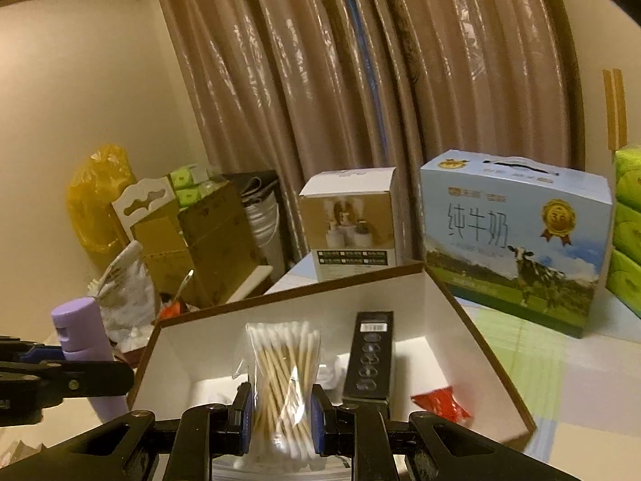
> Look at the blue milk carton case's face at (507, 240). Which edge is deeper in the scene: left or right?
Left
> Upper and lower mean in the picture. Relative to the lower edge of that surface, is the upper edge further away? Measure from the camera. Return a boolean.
False
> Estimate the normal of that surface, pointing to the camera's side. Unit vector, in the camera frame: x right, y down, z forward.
[-0.65, 0.42, -0.63]
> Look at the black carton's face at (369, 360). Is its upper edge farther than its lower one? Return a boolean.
True
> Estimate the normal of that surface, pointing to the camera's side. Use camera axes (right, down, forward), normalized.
[-0.19, -0.89, -0.42]
